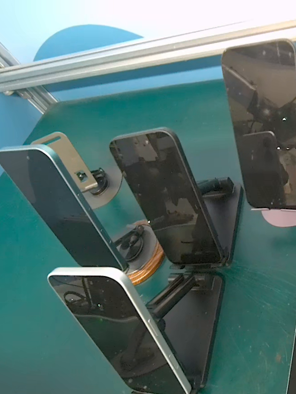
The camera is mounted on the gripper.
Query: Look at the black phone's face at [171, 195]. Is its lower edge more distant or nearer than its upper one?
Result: More distant
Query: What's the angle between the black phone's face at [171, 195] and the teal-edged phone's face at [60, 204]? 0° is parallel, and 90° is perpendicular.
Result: 6°
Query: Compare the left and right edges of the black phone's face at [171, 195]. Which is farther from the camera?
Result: The left edge
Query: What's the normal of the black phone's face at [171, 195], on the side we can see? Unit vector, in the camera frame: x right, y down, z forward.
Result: (-0.44, 0.53, -0.72)
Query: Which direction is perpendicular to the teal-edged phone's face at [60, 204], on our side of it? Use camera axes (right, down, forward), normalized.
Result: (-0.53, 0.54, -0.65)
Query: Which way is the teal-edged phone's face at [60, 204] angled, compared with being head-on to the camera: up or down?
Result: Down
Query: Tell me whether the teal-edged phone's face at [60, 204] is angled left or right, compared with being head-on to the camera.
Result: Left
